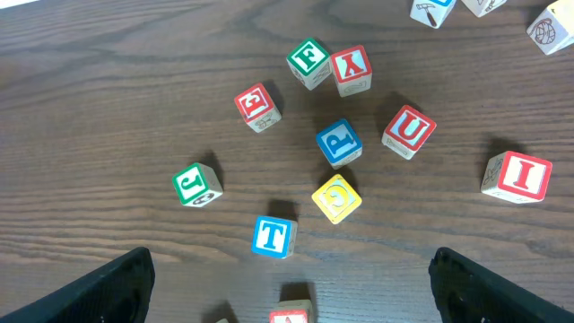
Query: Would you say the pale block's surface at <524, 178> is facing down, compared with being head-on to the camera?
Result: No.
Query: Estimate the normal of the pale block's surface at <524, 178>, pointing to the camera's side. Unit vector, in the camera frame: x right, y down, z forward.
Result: [-0.22, -0.20, -0.95]
